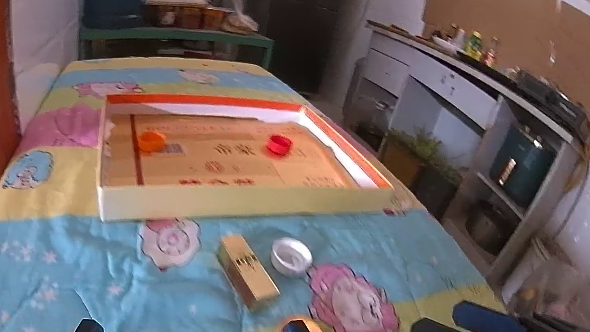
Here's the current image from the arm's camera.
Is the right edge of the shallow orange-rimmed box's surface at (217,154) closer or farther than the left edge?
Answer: farther
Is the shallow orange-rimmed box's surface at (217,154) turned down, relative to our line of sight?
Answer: no
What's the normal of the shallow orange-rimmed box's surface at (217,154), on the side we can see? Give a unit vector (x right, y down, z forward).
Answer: [0.29, -0.85, -0.44]
